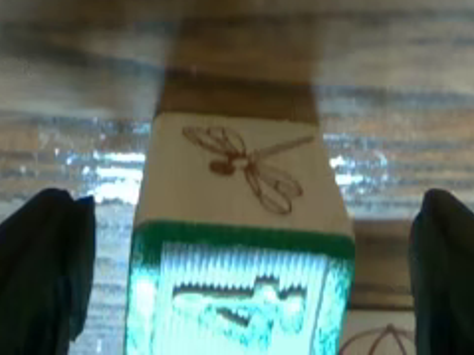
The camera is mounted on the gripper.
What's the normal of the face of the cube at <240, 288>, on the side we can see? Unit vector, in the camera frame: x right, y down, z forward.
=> (0.05, 0.44, -0.90)
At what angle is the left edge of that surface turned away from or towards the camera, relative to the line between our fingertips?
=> Towards by 2°.
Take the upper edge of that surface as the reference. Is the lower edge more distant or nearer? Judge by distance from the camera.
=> More distant.
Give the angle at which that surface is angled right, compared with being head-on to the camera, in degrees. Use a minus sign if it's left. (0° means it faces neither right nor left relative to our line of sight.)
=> 4
